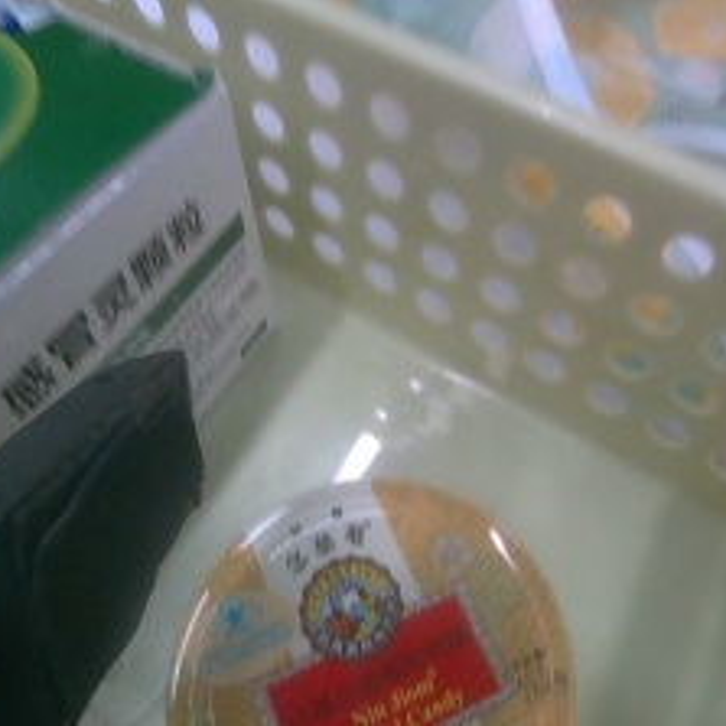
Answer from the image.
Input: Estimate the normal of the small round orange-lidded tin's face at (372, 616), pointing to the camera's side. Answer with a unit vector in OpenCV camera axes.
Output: [0.00, -0.47, -0.88]
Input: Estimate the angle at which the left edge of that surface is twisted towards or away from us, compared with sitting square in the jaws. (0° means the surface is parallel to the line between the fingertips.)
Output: 5° towards us
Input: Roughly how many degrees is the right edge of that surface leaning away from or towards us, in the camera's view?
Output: 1° away from us
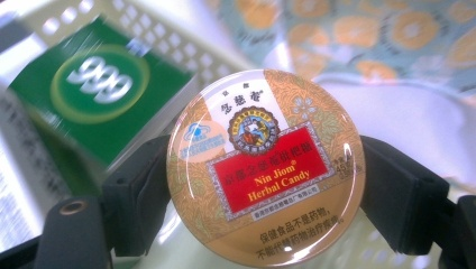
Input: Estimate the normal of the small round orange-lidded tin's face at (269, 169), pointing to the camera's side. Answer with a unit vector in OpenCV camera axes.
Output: [-0.01, -0.16, -0.99]
